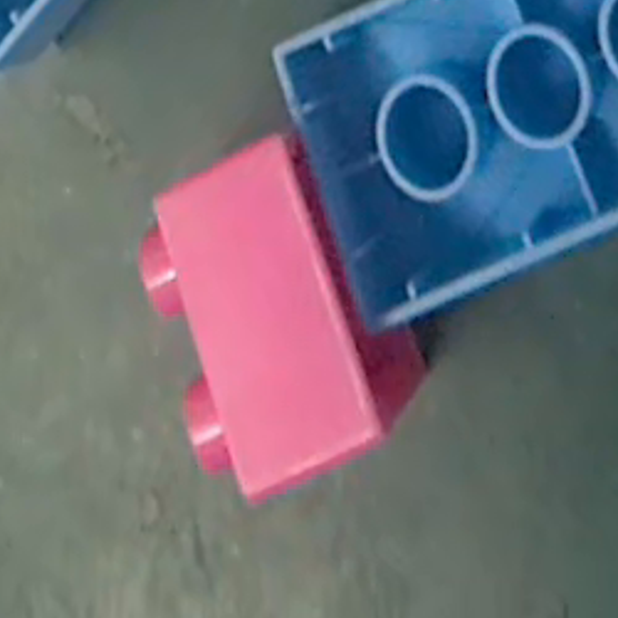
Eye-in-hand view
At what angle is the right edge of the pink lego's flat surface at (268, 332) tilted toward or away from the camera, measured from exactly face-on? 13° toward
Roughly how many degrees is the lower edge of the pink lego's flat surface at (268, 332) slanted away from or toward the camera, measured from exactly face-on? 9° away
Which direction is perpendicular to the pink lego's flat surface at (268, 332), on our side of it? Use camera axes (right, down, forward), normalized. x=-0.21, y=0.14, z=-0.97
